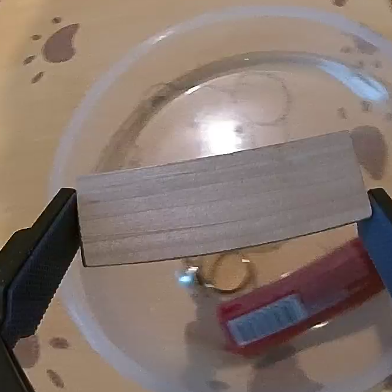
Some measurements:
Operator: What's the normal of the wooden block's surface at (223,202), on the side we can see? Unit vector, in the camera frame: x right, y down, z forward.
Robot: [-0.11, -0.17, -0.98]
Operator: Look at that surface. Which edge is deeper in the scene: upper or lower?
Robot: upper
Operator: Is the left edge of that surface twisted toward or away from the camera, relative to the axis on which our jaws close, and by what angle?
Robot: away by 2 degrees
